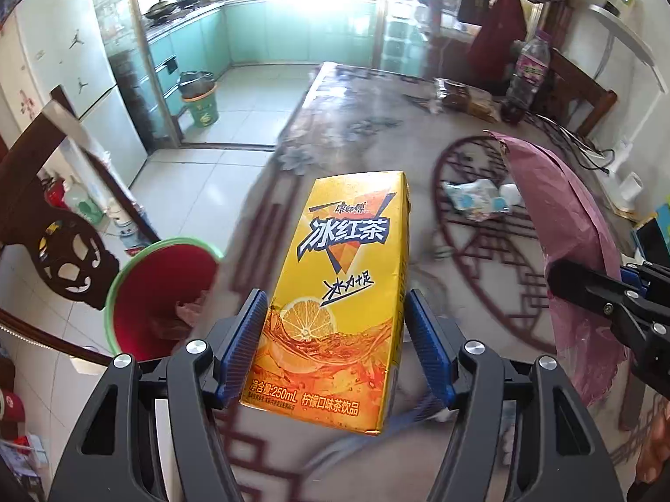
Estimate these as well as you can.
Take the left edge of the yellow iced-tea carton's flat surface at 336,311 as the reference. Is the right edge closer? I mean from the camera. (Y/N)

Y

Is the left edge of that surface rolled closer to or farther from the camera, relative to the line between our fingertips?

Farther from the camera.

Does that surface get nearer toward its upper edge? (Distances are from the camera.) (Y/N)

N

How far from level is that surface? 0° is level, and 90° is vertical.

18 degrees.

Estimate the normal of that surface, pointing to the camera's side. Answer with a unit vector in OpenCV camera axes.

[-0.27, -0.55, -0.79]

